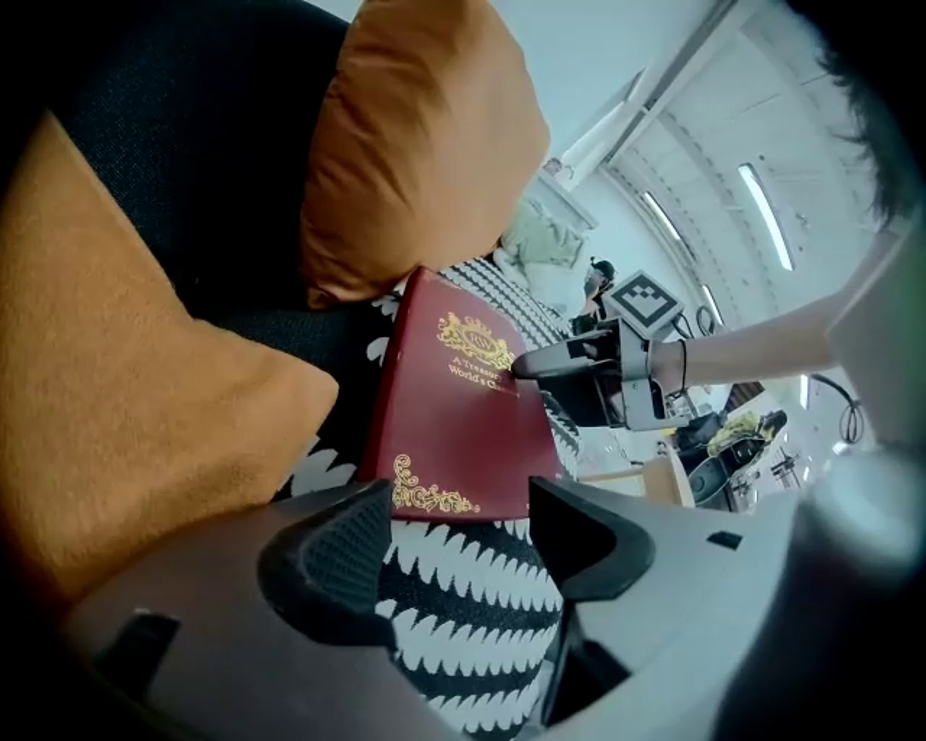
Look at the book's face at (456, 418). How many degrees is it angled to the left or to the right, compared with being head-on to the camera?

Right by 35°.

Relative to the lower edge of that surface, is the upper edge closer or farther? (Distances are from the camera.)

Farther.

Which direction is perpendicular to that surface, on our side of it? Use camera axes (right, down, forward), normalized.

(0.56, -0.50, -0.66)

